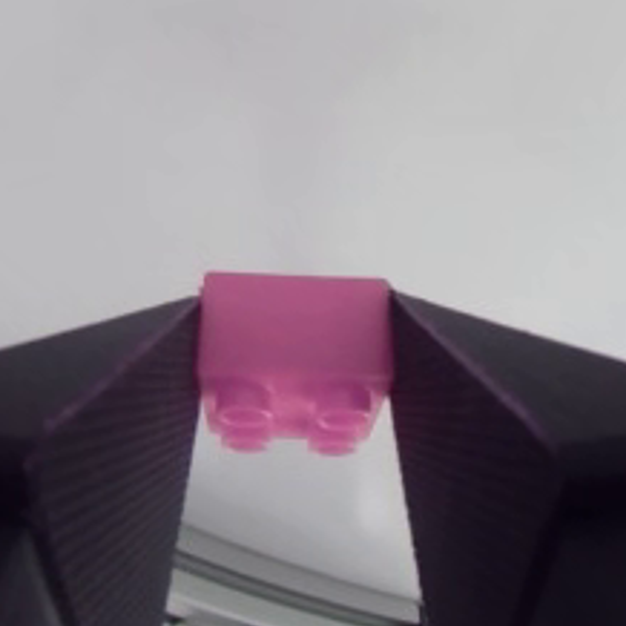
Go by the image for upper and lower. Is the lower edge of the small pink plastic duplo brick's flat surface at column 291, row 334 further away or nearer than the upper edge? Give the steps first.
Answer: Normal (right, down, forward): [0.05, -0.33, -0.94]
Result: nearer
